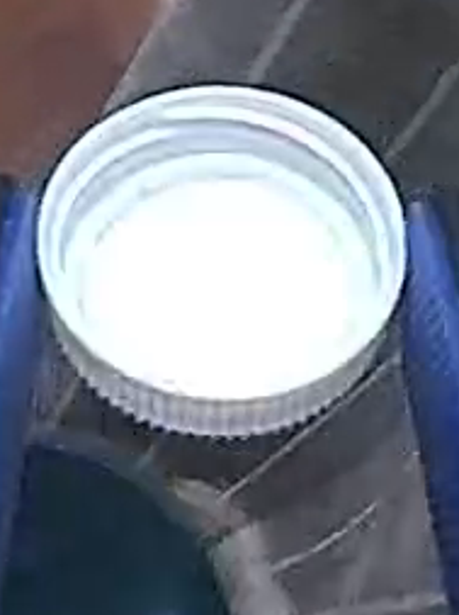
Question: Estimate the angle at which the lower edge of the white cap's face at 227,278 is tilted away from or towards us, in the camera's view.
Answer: Towards by 26 degrees

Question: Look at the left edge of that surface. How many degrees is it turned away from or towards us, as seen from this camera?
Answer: Towards by 7 degrees

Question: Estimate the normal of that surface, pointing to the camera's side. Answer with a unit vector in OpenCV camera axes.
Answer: (0.11, -0.41, -0.90)

